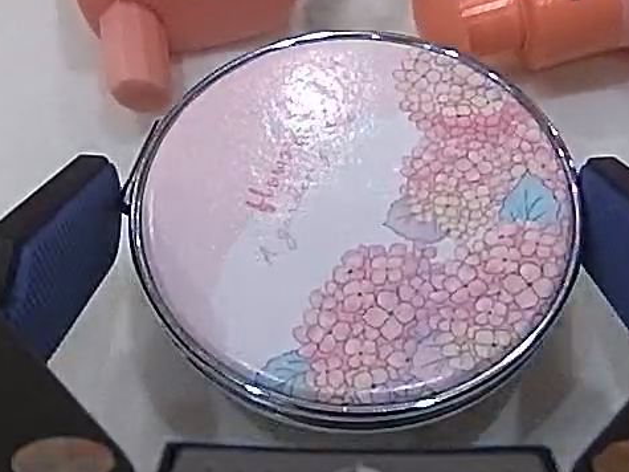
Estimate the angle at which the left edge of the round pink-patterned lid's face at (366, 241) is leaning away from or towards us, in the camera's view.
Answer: Away from us by 3°
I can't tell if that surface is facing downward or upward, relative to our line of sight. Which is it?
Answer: Upward
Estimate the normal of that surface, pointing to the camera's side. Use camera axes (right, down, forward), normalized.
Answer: x=-0.09, y=-0.45, z=-0.89
